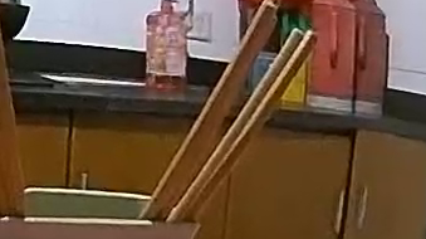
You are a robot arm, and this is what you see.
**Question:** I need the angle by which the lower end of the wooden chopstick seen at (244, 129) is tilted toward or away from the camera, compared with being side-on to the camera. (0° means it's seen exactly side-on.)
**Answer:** Toward by 3 degrees

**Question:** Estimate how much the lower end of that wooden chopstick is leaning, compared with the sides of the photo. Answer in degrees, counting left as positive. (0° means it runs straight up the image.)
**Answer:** 35

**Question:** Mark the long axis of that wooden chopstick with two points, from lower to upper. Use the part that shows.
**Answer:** (173, 226) and (310, 30)

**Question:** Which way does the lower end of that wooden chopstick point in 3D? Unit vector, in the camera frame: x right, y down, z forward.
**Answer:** x=-0.60, y=0.80, z=-0.03

